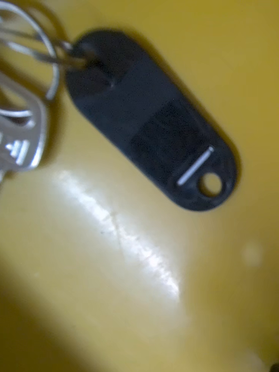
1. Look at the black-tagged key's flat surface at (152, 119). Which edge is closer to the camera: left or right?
Right.
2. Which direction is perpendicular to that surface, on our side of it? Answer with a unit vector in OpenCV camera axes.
(-0.35, 0.17, -0.92)
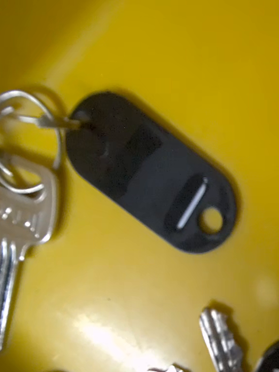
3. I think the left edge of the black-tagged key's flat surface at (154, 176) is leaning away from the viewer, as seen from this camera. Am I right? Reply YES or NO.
YES
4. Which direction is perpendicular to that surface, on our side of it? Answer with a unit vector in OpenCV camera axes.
(-0.35, -0.13, -0.93)
